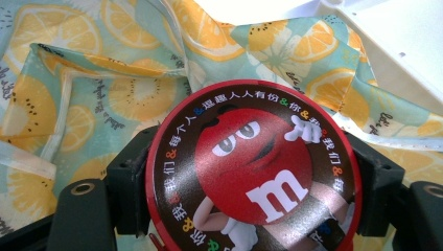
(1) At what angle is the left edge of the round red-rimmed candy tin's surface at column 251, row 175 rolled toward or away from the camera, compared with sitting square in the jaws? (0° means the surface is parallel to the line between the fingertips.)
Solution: 3° toward
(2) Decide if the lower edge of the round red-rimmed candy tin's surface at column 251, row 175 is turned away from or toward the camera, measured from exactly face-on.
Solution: toward
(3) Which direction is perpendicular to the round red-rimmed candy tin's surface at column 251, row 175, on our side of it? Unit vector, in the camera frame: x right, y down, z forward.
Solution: (0.05, -0.34, -0.94)
